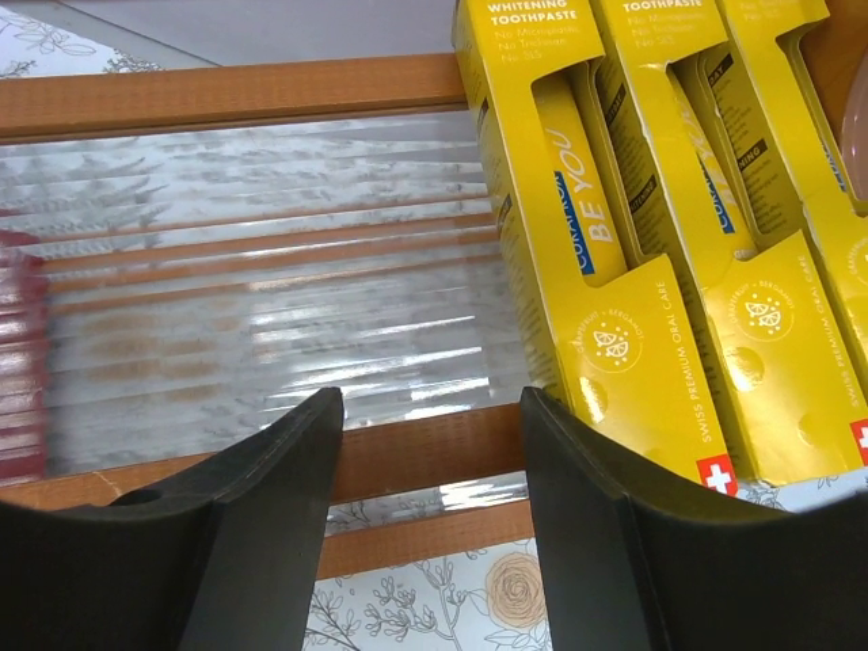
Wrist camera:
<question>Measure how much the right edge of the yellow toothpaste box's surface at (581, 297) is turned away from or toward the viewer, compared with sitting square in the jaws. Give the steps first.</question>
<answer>Normal (right, down, forward): x=0.10, y=-0.26, z=-0.96
Line between the fingertips: x=1.00, y=0.00, z=-0.01
Result: 6° away</answer>
